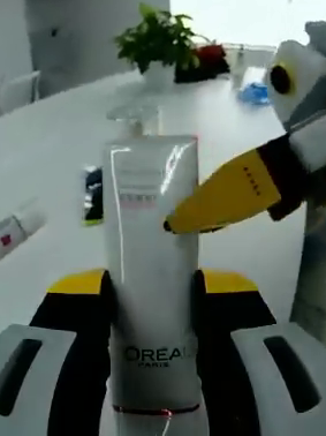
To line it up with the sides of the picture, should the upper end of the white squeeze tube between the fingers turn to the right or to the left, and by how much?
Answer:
Turn it to the right by 3°.
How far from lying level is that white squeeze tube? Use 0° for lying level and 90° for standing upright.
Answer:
46°.
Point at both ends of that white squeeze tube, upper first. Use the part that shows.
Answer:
x=141, y=136 and x=157, y=414
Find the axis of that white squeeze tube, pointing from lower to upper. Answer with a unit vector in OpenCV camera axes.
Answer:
(-0.07, -1.00, 0.03)
